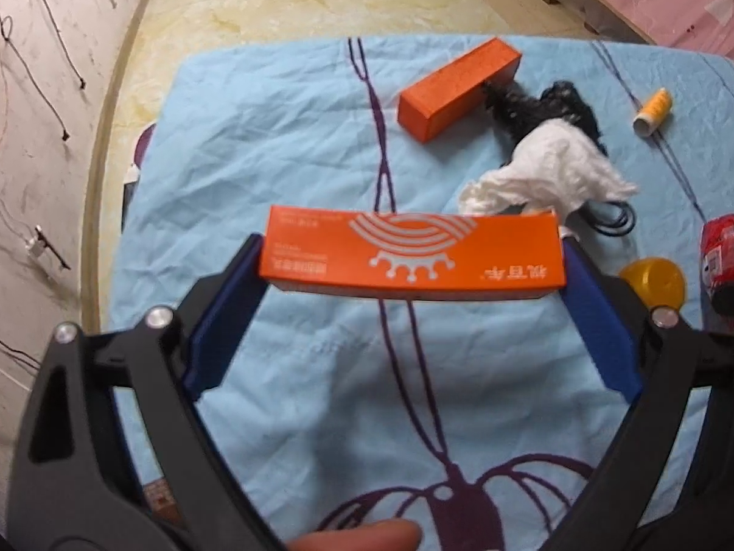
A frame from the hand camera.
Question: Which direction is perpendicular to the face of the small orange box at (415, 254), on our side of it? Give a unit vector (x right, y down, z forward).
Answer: x=-0.07, y=-0.25, z=-0.96

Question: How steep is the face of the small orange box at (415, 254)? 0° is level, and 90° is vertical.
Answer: 5 deg.

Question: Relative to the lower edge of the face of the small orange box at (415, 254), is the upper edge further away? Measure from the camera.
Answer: Yes.

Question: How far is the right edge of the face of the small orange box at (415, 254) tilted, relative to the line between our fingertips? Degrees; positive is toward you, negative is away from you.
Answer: -1

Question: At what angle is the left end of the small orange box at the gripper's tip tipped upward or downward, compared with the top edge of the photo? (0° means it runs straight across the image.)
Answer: Upward by 2 deg.

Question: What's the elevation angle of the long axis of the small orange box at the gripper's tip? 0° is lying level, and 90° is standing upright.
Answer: 3 deg.

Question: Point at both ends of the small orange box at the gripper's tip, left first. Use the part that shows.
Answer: (260, 246) and (565, 255)

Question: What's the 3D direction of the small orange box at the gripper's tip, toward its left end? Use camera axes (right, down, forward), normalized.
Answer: x=-1.00, y=-0.05, z=0.08

